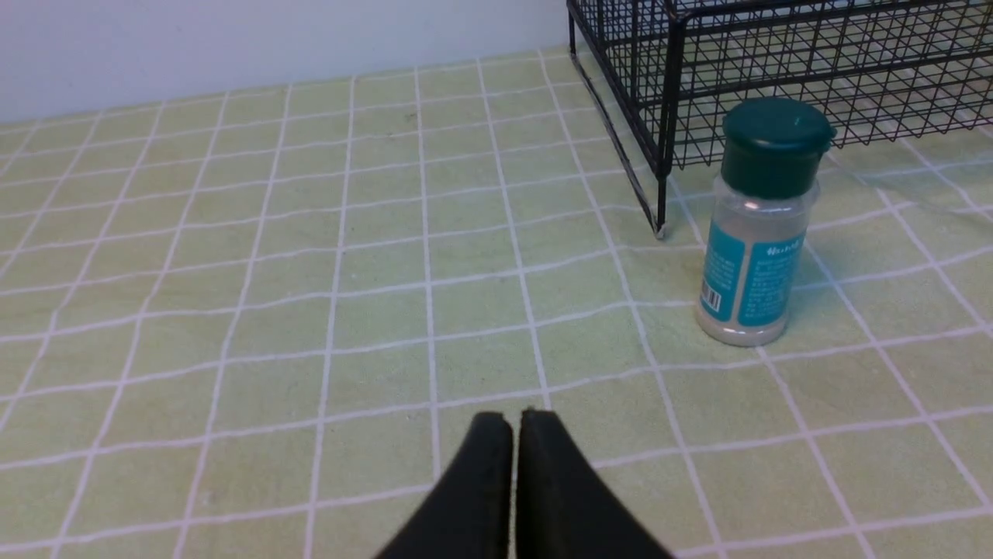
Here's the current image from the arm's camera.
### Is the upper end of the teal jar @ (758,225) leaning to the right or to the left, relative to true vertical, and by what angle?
1° right

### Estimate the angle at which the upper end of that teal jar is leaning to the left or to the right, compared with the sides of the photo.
13° right

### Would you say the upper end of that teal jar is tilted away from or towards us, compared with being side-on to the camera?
Towards

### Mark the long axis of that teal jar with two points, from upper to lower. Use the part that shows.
(787,98) and (731,344)

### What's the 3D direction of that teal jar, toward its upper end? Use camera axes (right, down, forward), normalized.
(-0.06, -0.76, -0.65)

